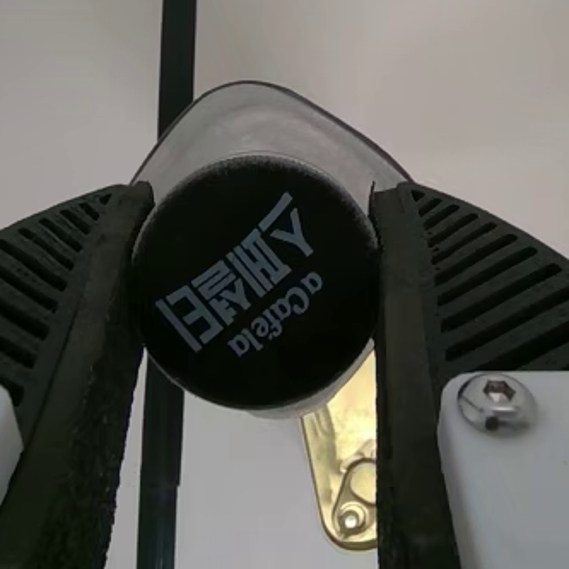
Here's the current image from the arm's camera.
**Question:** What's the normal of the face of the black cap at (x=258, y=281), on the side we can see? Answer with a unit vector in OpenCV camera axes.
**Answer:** (-0.02, 0.31, -0.95)

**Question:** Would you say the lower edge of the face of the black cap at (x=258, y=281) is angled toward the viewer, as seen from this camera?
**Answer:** No.

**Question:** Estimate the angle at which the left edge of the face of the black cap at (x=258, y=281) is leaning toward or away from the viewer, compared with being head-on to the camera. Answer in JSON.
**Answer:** {"direction": "away", "degrees": 3}

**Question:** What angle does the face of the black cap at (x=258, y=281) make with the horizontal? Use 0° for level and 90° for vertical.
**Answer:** 15 degrees.

